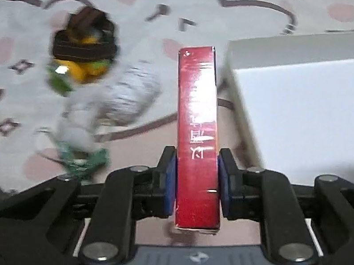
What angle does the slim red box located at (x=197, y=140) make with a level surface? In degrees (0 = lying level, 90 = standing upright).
17°
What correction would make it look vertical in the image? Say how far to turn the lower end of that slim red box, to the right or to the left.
Turn it 2° left
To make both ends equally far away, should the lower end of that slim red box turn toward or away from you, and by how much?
Turn it 16° away from me
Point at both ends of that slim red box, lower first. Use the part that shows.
(x=199, y=232) and (x=194, y=46)
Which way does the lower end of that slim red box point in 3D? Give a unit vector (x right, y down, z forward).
(0.01, 0.96, -0.28)
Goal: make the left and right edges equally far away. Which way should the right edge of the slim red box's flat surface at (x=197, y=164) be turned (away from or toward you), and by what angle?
Turn it 4° away from me
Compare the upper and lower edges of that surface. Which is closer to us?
Lower
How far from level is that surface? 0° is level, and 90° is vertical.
20°
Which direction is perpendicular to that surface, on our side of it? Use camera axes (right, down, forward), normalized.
(-0.13, -0.25, -0.96)
